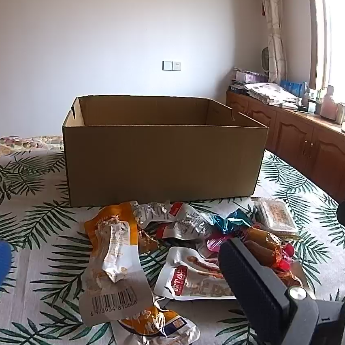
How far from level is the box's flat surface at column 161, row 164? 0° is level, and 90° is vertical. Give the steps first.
Normal (right, down, forward): [0.28, 0.49, -0.83]
Up: [0.10, -0.91, -0.41]
Result: 86°.
